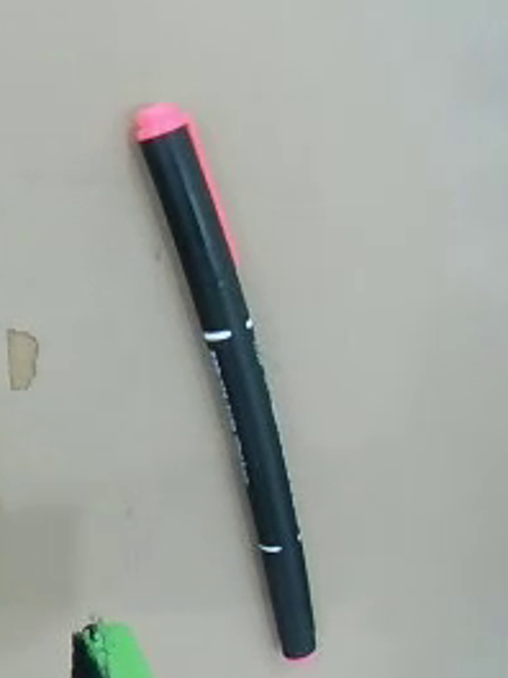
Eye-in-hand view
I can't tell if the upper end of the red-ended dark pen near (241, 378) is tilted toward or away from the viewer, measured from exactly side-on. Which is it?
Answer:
toward
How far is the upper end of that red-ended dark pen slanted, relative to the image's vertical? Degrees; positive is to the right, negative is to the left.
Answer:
-14
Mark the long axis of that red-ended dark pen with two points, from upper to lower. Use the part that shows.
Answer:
(156, 104) and (299, 659)
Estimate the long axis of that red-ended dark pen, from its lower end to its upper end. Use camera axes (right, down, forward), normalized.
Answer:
[-0.25, -0.93, -0.27]
